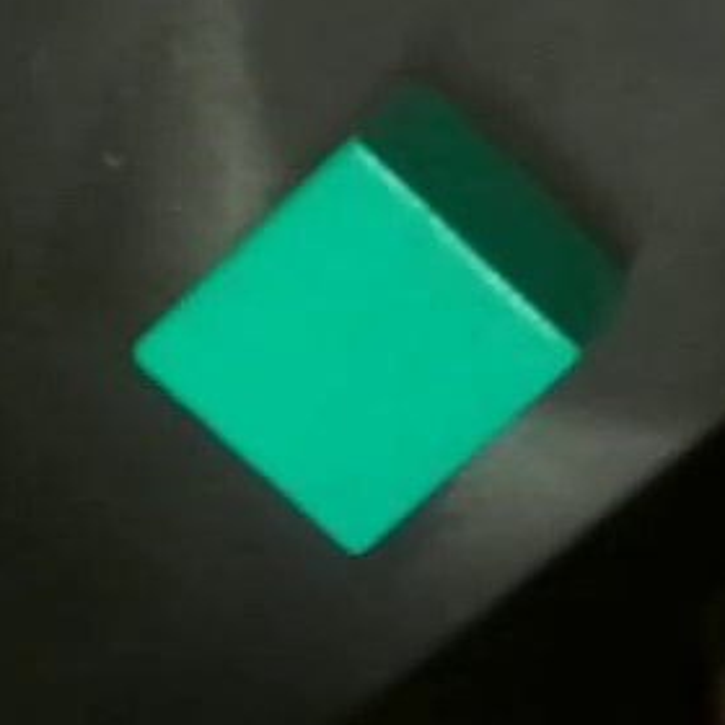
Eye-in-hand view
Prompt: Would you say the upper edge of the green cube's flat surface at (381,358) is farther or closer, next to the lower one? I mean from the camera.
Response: Closer

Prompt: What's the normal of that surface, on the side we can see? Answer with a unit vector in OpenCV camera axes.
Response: x=-0.29, y=0.42, z=-0.86

